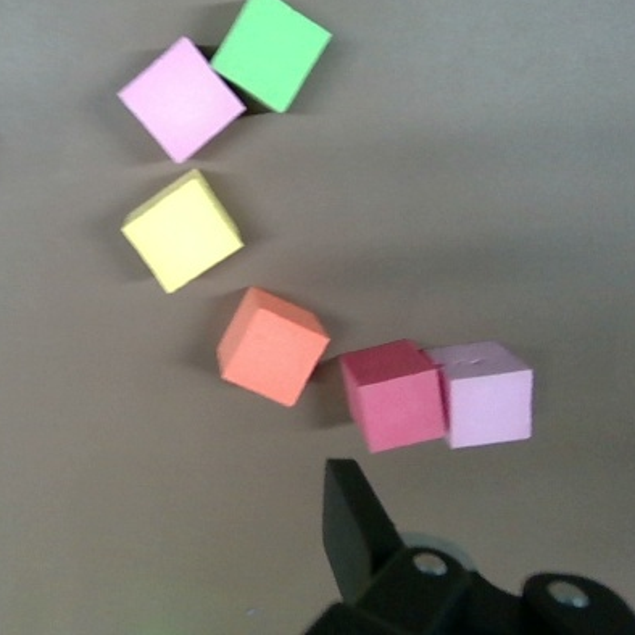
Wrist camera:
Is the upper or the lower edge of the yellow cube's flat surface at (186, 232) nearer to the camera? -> The upper edge
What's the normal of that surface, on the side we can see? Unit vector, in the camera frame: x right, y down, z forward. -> (0.19, 0.34, -0.92)
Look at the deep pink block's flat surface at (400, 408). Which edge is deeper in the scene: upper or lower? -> The lower edge
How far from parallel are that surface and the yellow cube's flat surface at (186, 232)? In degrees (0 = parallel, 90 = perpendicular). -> 1 deg
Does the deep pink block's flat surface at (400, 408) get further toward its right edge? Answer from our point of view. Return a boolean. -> True
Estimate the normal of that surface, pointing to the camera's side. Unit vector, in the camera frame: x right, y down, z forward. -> (0.20, 0.34, -0.92)
